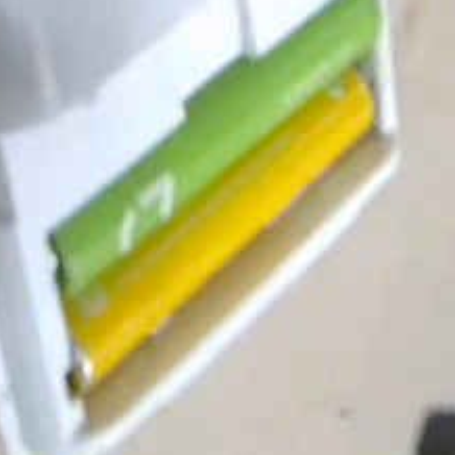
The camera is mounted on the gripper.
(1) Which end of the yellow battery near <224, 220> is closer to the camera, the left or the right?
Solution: Left.
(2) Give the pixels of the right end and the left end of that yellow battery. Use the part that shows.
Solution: <374, 87> and <67, 357>
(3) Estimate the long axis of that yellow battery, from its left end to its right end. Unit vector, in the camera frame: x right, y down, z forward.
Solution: (0.67, -0.53, 0.52)
